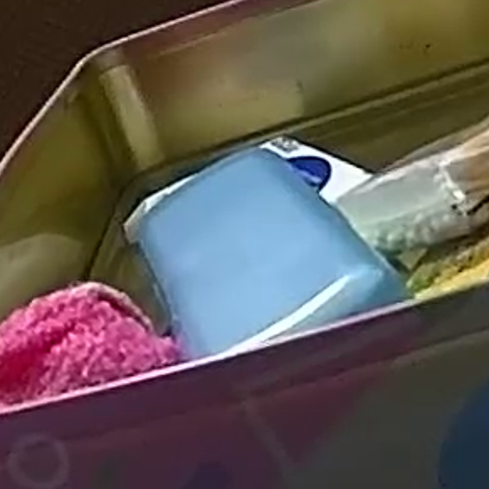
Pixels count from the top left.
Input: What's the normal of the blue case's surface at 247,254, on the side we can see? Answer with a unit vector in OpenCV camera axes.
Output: (-0.47, -0.82, -0.33)
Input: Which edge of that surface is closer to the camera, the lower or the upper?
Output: lower
